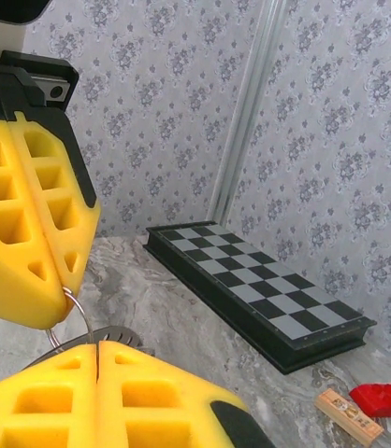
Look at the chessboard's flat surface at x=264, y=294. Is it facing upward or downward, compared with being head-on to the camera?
up
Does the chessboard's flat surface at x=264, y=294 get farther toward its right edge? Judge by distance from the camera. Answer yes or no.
yes
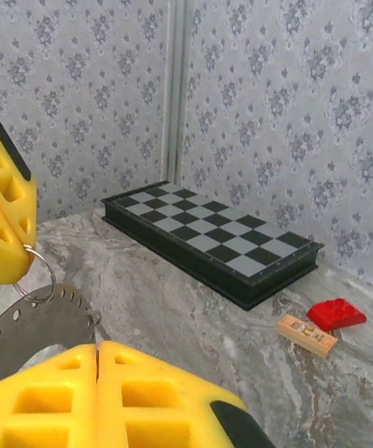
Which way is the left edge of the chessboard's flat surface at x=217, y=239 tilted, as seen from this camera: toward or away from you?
toward
